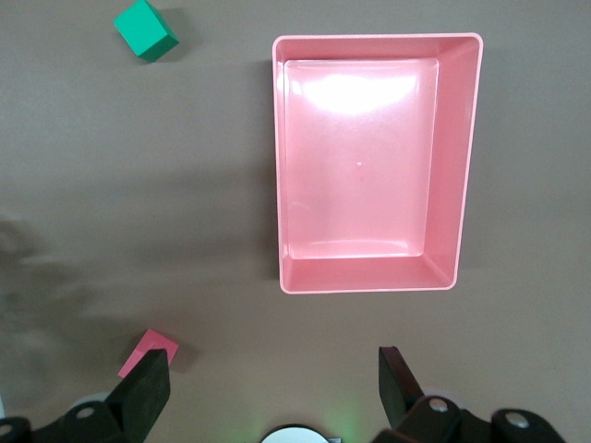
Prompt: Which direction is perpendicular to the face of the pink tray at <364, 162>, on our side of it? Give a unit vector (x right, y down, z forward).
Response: (0.00, 0.29, -0.96)

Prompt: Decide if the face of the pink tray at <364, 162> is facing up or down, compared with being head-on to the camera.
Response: down

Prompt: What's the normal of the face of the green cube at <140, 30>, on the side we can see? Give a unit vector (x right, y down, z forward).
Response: (0.03, 0.33, -0.94)

